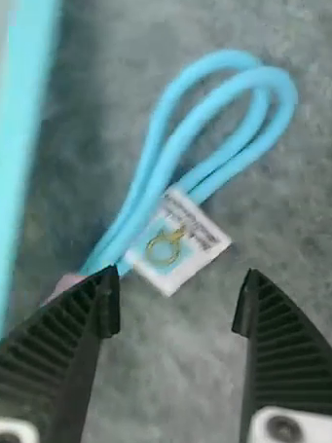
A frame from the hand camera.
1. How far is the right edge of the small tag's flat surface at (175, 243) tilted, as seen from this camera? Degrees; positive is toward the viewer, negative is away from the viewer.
-4
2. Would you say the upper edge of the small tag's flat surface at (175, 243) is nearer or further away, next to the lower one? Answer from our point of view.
nearer
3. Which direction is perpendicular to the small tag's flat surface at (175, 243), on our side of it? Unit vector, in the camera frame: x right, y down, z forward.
[0.06, 0.09, -0.99]
